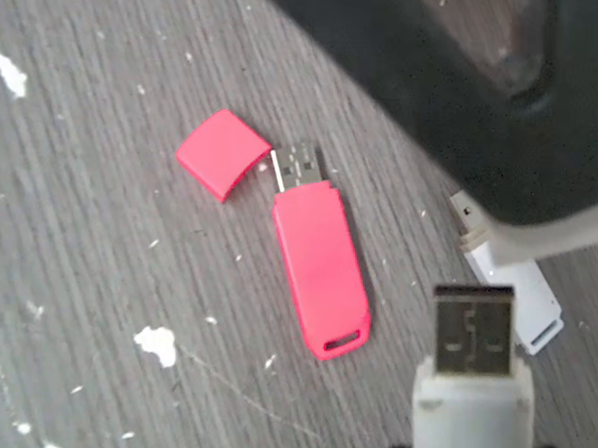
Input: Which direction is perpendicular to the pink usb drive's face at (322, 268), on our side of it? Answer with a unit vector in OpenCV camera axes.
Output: x=0.13, y=-0.14, z=-0.98
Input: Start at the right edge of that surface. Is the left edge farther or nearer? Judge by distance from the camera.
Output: nearer
